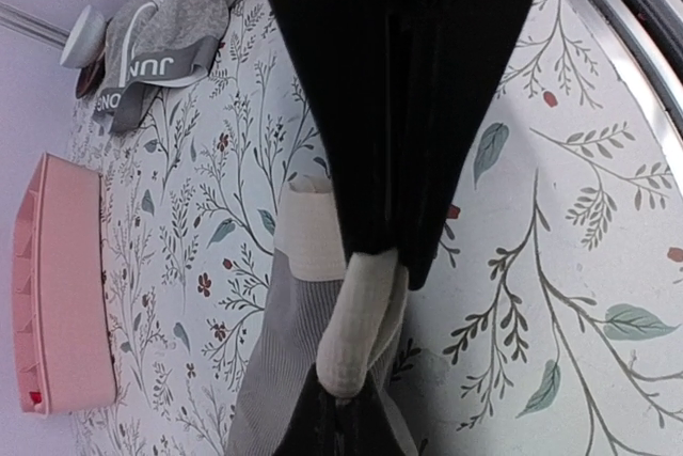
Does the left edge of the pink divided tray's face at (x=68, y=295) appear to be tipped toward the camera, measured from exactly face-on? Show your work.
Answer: Normal (right, down, forward): [0.85, -0.40, -0.34]
Result: Yes
